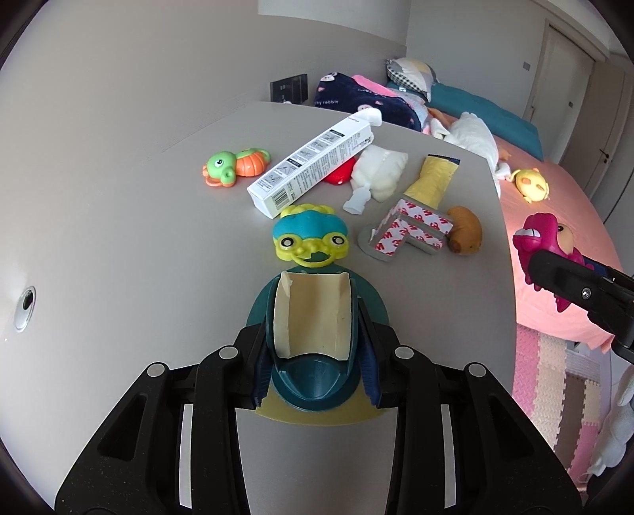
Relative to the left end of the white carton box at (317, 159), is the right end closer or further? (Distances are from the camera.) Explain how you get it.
Ends: right (381, 113); left (257, 209)
Axis, left to right (right, down, forward): [0.70, -0.69, 0.20]
Result: further
